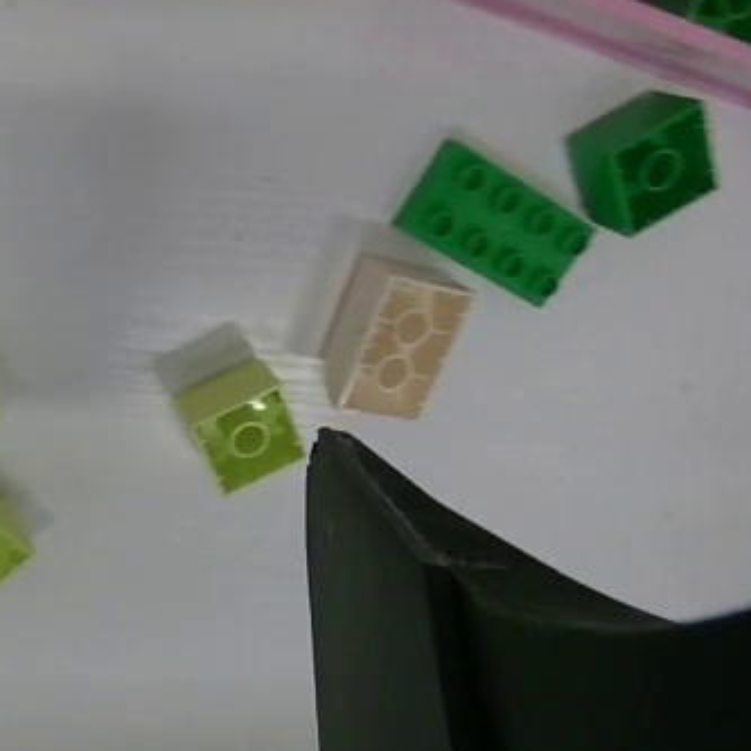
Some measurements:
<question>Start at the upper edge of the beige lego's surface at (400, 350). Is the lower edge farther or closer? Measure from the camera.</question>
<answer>Farther.</answer>
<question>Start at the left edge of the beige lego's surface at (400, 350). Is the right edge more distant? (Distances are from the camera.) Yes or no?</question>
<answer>Yes.</answer>
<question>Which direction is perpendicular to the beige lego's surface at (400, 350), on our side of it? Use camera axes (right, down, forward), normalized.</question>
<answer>x=0.41, y=0.42, z=-0.81</answer>
